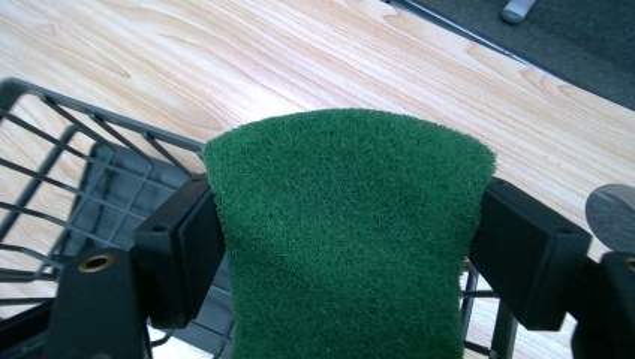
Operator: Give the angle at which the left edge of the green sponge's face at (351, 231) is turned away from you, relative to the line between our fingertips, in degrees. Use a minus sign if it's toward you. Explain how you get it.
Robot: Normal (right, down, forward): [0.00, -0.02, -1.00]
Line between the fingertips: [1.00, 0.01, 0.01]
Result: 0
